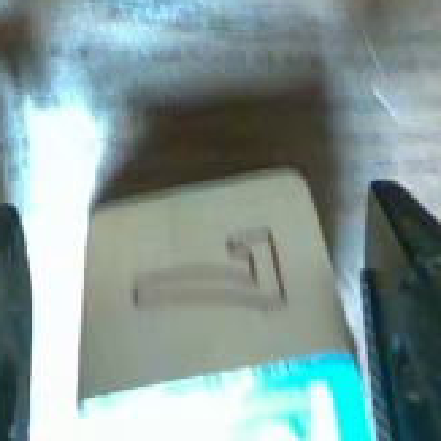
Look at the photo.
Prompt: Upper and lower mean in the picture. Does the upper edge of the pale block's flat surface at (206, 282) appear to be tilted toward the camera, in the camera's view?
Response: no

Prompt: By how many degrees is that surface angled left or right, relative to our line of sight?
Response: 11° left

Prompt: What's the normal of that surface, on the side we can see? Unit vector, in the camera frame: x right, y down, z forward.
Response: x=-0.13, y=-0.76, z=-0.64

